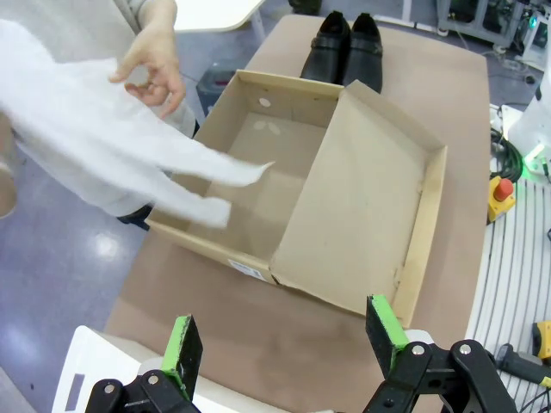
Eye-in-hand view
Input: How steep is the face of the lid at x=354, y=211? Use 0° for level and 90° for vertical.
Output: 34°
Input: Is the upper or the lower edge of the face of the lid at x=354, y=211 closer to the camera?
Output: lower
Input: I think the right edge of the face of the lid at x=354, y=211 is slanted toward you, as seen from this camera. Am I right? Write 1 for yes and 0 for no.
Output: 0
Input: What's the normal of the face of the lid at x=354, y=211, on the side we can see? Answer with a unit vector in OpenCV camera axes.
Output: [0.39, -0.18, -0.90]
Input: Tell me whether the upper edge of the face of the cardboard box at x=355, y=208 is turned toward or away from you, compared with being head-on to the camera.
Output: away
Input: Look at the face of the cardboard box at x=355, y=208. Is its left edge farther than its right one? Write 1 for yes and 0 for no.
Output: 0
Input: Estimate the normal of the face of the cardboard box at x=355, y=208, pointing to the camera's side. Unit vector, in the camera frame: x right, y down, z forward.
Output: [0.40, -0.18, -0.90]
